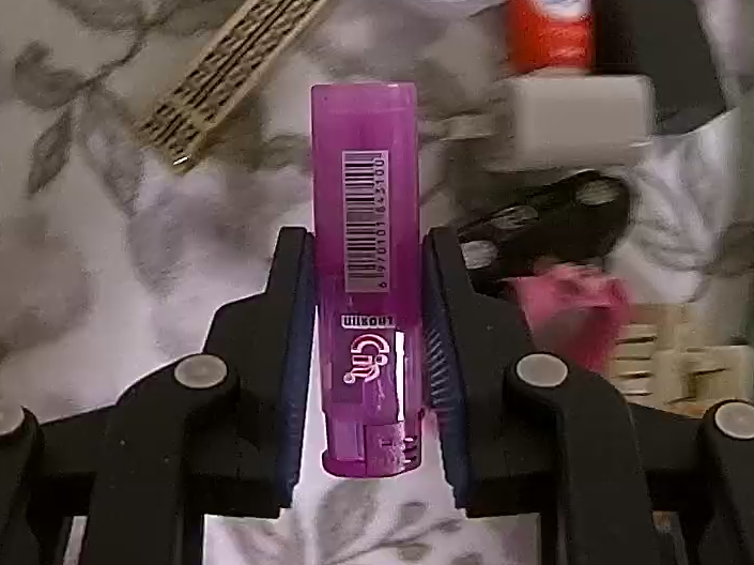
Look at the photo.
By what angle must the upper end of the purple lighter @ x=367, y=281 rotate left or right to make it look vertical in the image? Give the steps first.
Ends: upper x=361, y=82; lower x=374, y=478
Result: Turn it 2° right.
